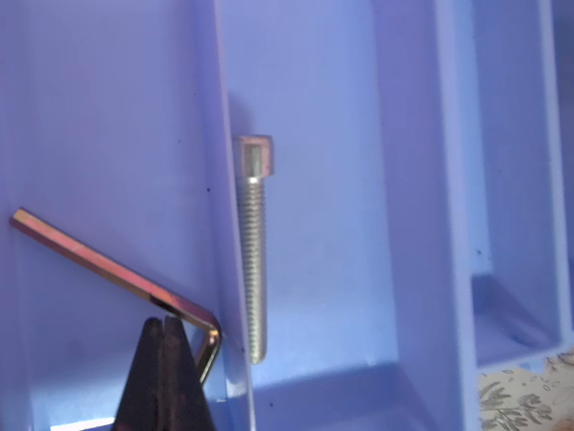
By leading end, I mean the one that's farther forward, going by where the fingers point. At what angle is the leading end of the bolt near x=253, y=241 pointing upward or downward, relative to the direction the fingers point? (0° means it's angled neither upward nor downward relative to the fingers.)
Up by 68 degrees

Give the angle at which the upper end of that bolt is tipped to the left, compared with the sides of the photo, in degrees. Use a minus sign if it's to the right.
2

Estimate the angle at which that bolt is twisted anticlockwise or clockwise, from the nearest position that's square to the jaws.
Anticlockwise by 4 degrees

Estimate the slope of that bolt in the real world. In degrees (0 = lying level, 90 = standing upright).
4 degrees

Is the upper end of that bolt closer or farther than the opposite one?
Closer

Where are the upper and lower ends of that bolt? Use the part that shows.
x=249, y=136 and x=257, y=364

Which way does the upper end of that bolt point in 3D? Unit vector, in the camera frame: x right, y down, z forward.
(0.00, -0.96, -0.30)

